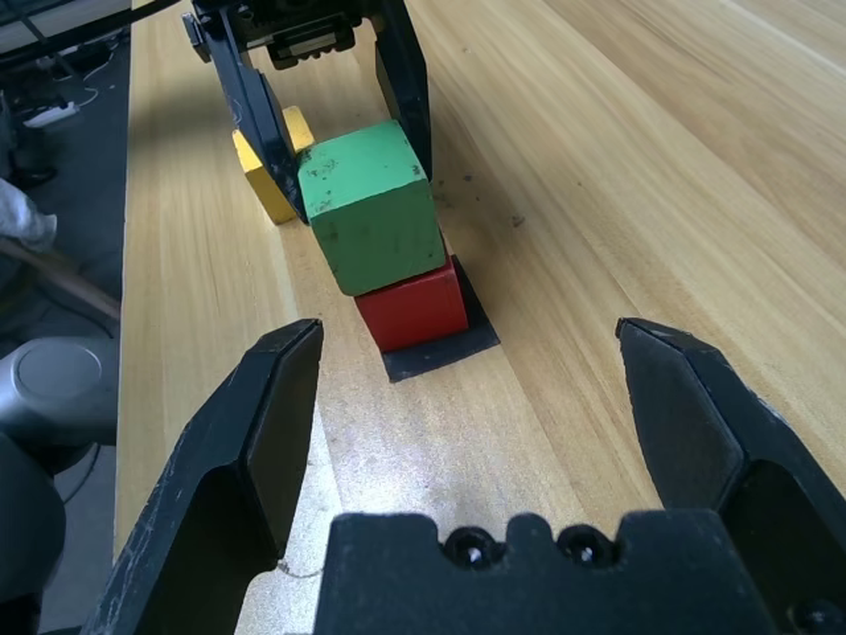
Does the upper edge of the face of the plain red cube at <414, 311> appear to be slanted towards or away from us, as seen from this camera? Towards
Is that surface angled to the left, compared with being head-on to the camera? Nope
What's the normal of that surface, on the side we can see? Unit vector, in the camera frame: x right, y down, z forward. (0.21, 0.73, -0.65)
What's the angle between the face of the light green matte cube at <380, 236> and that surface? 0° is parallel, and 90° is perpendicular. 2 degrees
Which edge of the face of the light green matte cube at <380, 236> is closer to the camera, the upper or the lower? Upper
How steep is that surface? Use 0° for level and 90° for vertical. 84 degrees
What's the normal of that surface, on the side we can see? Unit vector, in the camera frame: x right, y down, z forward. (0.23, 0.70, -0.67)
